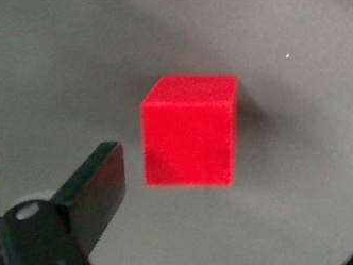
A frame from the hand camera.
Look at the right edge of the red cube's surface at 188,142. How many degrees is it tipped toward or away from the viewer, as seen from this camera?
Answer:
toward the viewer by 9 degrees
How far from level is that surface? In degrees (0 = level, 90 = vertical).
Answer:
1 degree
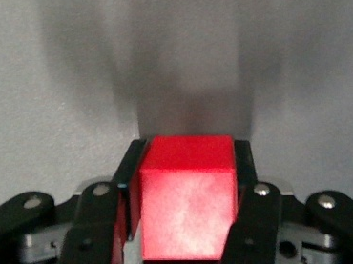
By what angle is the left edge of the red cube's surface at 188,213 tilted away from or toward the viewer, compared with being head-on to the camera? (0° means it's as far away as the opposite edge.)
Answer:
away from the viewer by 5 degrees
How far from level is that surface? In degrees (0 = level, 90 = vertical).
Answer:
12 degrees
